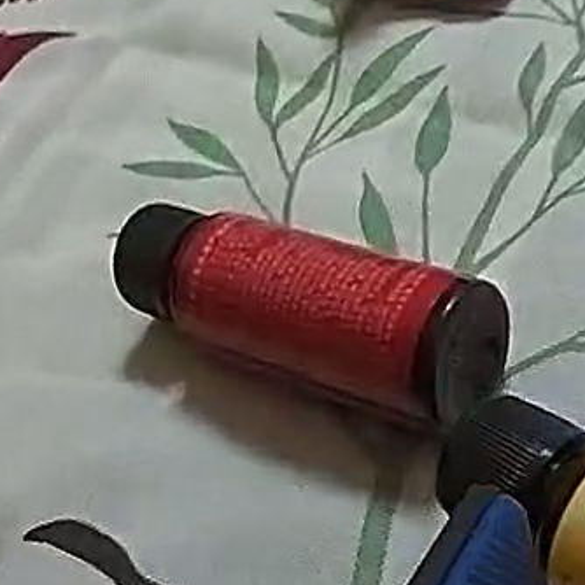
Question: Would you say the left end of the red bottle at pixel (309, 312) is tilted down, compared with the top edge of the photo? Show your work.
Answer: Ends: left (117, 244); right (505, 375)
Result: No.

